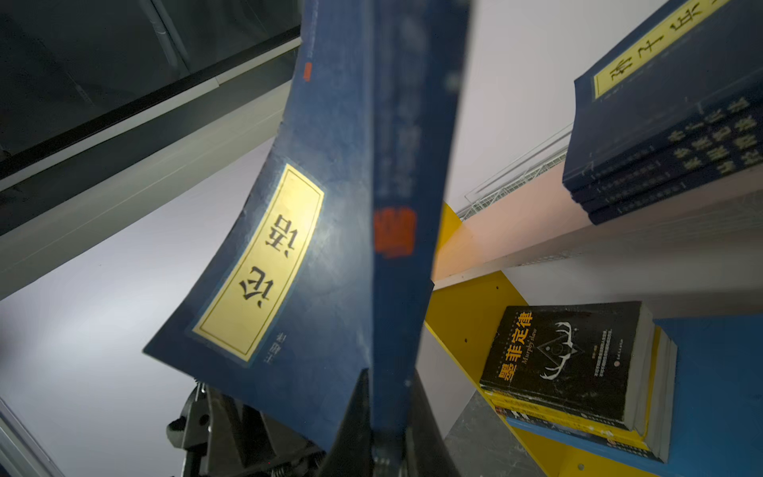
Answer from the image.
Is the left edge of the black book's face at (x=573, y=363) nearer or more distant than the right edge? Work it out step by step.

Normal (right, down, forward): x=-0.73, y=-0.68, z=-0.09
Result: More distant.

